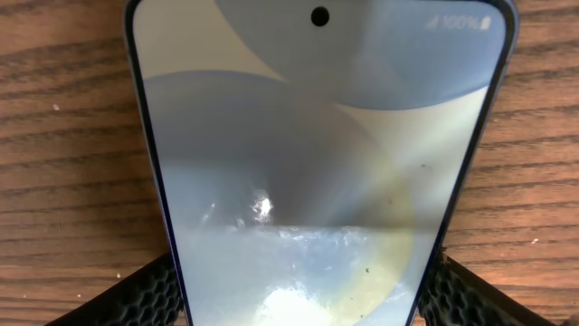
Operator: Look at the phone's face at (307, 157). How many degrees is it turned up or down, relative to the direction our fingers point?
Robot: Down by 1°
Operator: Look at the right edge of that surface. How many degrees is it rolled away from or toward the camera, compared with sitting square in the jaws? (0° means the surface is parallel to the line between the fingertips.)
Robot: Toward by 2°
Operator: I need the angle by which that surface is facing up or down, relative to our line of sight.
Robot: Down by 26°
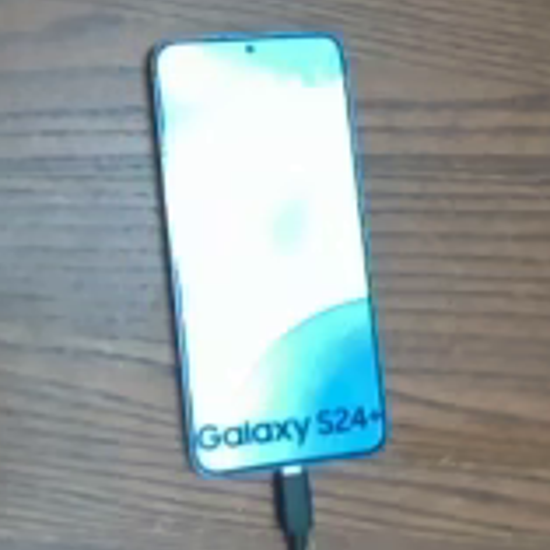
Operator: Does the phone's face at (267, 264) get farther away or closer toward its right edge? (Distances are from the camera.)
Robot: Farther away
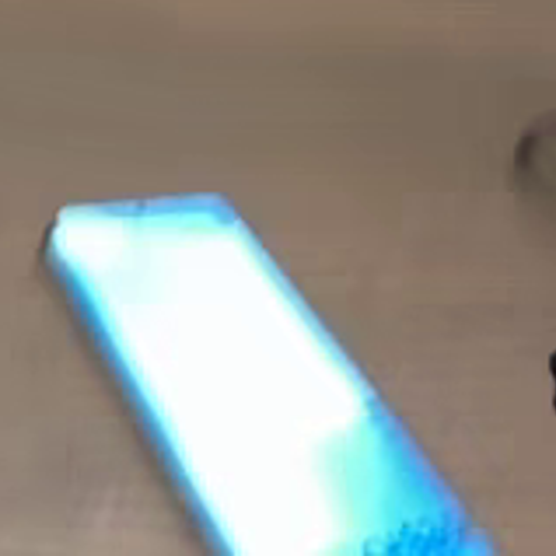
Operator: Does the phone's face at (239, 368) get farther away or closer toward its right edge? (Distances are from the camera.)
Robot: Farther away
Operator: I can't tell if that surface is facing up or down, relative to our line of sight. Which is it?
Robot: Up
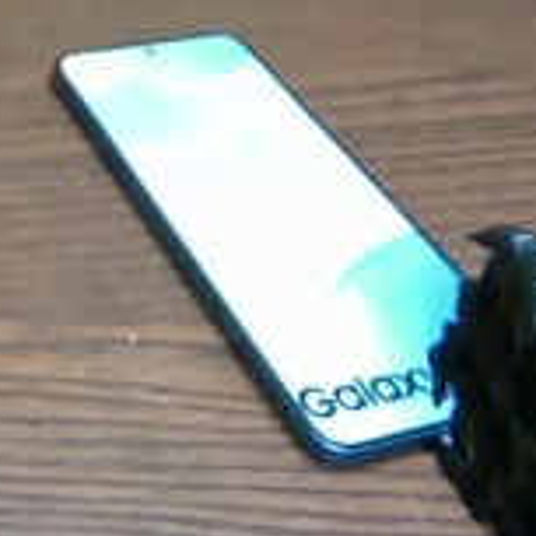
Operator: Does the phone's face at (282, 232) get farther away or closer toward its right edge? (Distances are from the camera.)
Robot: Farther away
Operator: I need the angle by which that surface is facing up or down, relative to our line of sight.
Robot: Up by 47°
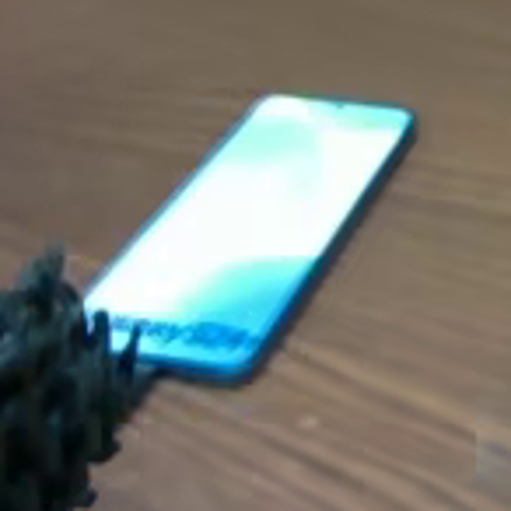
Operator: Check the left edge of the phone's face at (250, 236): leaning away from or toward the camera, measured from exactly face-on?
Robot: Away
